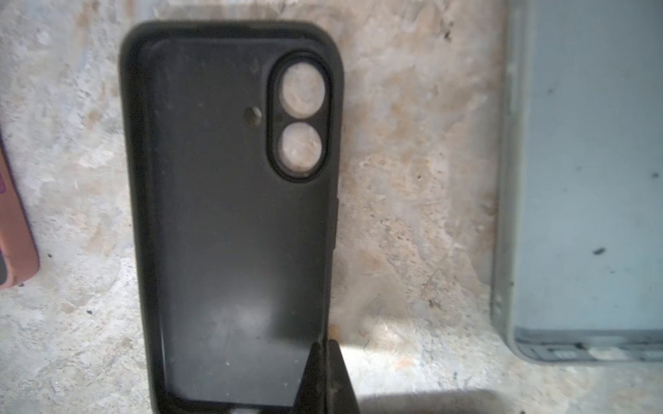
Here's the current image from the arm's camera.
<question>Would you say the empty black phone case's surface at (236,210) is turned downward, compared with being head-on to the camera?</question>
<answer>yes</answer>
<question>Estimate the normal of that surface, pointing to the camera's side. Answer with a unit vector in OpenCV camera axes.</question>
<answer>[-0.06, 0.16, -0.98]</answer>
